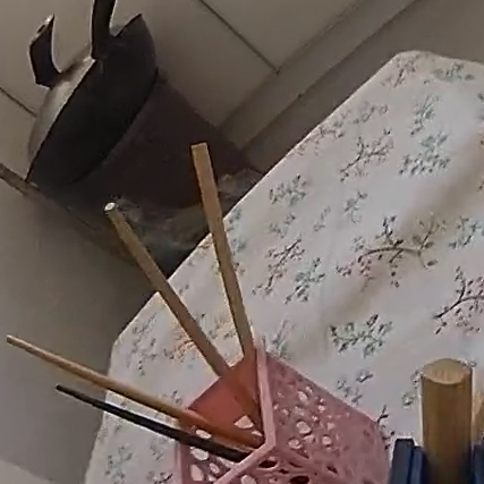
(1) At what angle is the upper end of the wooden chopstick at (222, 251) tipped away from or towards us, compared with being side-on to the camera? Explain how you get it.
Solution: Ends: upper (198, 143); lower (250, 358)
Axis, lower to upper (right, down, forward): (-0.24, -0.97, -0.08)
Result: towards by 5°
